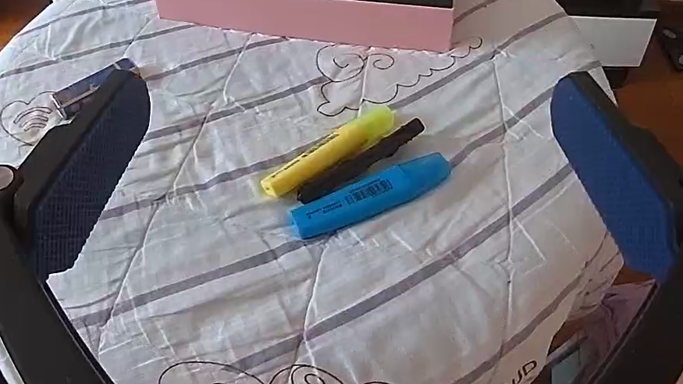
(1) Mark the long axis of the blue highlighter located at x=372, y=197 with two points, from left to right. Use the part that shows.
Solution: x=294, y=227 and x=448, y=162
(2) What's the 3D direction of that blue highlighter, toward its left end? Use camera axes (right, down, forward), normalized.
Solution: (-0.92, 0.38, -0.13)
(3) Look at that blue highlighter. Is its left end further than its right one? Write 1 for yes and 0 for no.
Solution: 0
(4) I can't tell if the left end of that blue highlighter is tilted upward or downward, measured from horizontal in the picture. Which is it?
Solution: downward
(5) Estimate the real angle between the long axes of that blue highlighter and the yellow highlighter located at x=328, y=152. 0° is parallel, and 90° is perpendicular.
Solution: 18°
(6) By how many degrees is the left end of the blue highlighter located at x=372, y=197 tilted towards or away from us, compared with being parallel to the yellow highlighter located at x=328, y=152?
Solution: 11° away from us
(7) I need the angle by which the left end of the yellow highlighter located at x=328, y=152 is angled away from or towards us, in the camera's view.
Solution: 21° towards us
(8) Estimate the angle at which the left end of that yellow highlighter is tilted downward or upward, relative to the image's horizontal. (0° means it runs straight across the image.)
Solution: 33° downward
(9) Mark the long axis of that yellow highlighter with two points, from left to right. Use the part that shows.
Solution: x=264, y=192 and x=391, y=110
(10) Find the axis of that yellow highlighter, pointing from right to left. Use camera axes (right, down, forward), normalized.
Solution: (-0.77, 0.55, -0.33)
